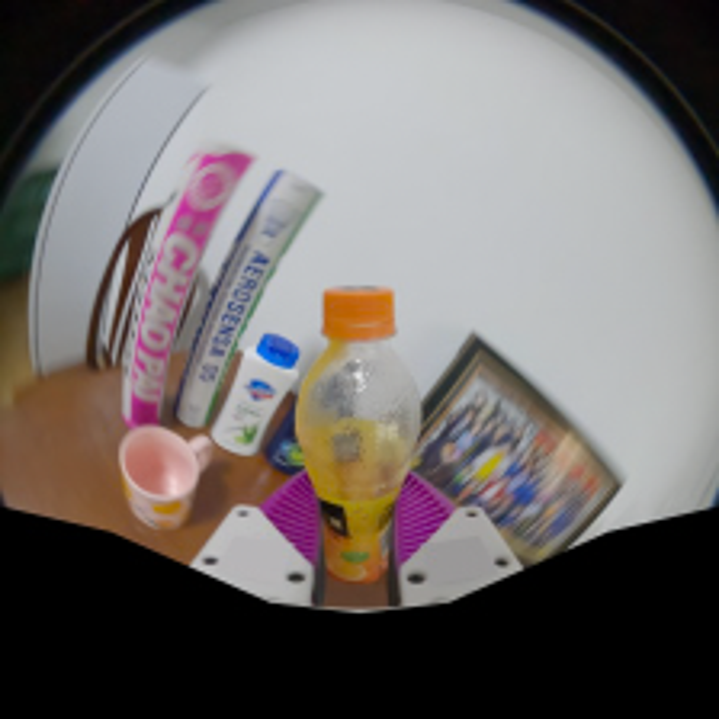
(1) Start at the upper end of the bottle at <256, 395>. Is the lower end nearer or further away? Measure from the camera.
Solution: further away
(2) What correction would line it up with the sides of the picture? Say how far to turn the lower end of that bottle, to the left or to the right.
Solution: turn it 27° to the right
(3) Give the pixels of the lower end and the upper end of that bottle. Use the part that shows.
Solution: <229, 450> and <285, 339>
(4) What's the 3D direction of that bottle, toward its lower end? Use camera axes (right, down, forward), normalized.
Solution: (-0.55, 0.78, 0.32)
